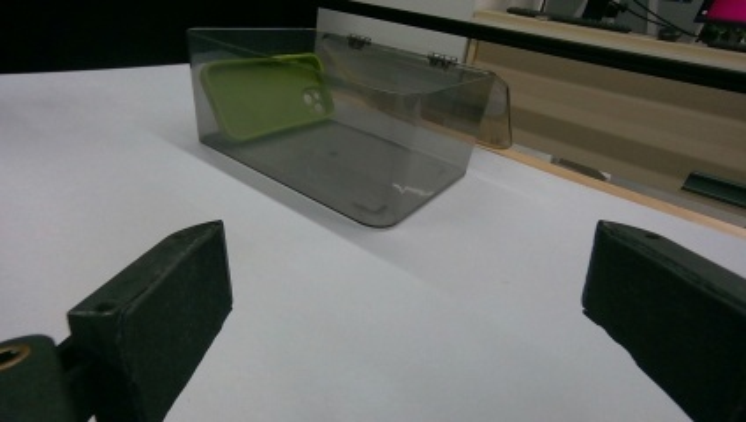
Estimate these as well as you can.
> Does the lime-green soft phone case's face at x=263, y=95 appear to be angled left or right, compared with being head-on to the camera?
Left
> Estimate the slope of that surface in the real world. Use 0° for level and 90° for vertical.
89 degrees
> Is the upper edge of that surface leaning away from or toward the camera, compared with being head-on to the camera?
Toward the camera
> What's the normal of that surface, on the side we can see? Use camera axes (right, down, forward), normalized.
[-0.58, 0.36, -0.73]
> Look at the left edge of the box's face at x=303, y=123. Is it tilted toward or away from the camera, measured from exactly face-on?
Away from the camera
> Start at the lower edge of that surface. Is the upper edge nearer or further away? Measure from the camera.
Nearer
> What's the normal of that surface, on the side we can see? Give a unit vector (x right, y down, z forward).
[-0.57, 0.36, -0.74]
